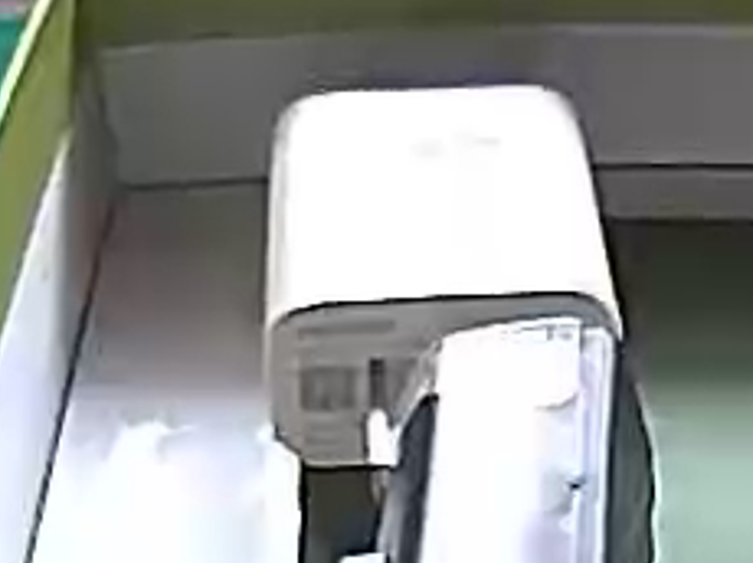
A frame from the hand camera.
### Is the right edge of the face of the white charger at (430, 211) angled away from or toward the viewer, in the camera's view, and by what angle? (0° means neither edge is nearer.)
toward the viewer by 3 deg

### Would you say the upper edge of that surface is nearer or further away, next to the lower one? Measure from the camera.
further away

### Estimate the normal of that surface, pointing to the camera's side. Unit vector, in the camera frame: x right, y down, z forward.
(-0.05, -0.82, -0.57)

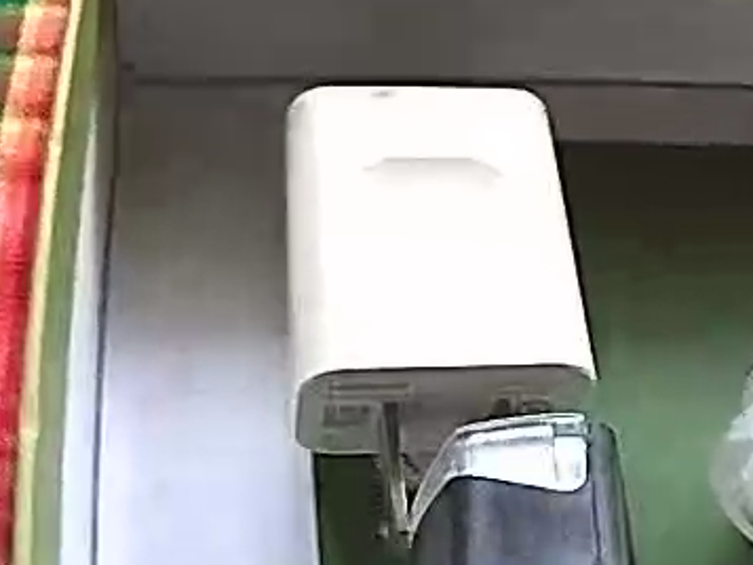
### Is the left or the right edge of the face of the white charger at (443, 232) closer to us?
the left edge

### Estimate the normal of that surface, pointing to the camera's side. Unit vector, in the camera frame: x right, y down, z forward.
(0.08, -0.56, -0.82)

